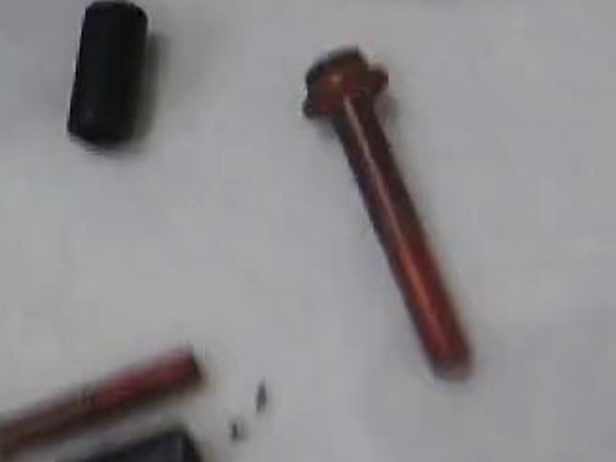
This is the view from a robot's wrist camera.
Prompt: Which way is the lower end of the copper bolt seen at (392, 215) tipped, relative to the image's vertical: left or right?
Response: right

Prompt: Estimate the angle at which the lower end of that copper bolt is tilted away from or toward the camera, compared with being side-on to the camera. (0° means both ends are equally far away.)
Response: 17 degrees toward

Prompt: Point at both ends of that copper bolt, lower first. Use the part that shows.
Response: (458, 376) and (329, 55)

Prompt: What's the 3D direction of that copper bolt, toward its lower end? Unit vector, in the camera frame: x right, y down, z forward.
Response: x=0.33, y=0.90, z=-0.30

